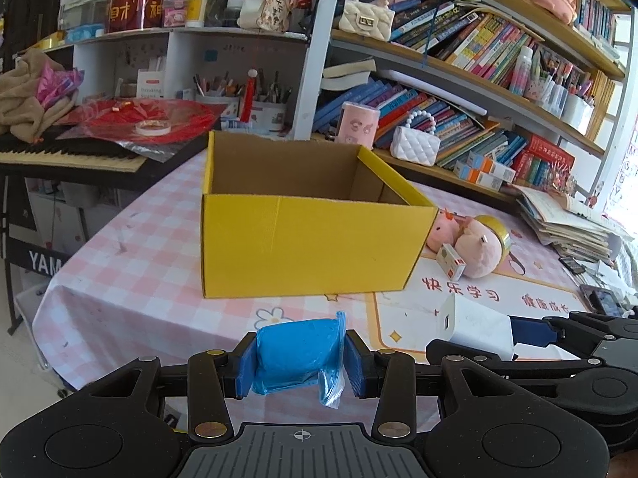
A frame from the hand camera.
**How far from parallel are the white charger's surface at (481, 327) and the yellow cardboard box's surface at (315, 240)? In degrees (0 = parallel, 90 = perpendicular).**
84 degrees

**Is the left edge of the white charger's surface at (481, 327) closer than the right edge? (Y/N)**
Y

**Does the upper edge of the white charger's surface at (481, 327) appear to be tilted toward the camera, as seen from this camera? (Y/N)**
N

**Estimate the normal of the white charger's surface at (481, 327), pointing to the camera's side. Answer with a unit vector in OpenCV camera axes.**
[0.22, -0.77, -0.61]

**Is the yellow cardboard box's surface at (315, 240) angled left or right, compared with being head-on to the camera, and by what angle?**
right by 19 degrees

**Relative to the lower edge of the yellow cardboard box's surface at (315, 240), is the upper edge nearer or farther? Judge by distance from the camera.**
nearer

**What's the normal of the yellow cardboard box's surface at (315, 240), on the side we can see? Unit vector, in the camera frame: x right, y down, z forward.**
[0.27, 0.57, -0.78]

